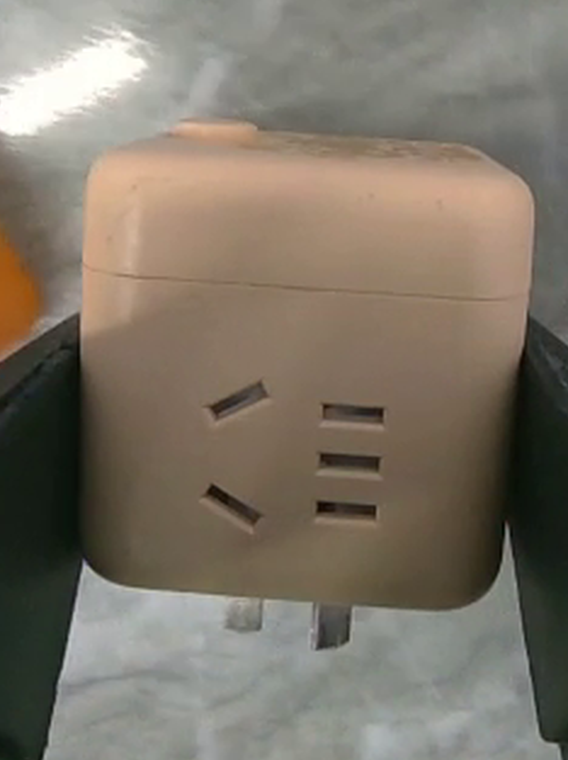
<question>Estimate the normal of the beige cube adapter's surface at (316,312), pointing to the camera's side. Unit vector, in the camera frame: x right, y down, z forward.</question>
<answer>x=-0.07, y=0.26, z=-0.96</answer>
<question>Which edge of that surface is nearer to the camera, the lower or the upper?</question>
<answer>The upper edge</answer>
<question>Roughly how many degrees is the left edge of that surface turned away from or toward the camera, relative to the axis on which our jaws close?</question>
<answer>Away from the camera by 1 degree</answer>
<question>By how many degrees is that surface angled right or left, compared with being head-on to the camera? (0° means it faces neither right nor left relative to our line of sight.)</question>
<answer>Left by 2 degrees</answer>
